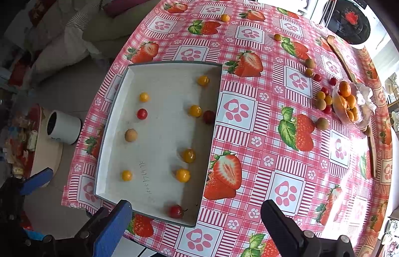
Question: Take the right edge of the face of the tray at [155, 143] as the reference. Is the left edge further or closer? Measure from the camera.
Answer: further

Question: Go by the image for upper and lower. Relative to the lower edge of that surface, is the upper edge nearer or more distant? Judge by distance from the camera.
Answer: more distant

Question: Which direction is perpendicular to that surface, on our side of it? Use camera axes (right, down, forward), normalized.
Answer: (-0.11, -0.30, -0.95)

